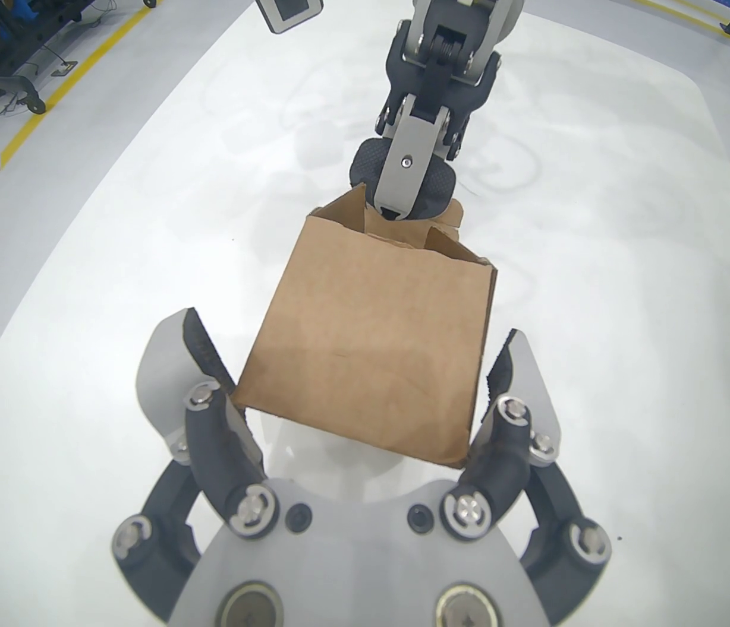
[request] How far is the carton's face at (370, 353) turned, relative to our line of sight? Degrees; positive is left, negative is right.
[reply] -4
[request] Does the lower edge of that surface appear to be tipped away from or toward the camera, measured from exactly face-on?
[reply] Toward the camera.
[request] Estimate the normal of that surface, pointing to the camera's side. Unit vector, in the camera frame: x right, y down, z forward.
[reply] [0.05, -0.28, -0.96]
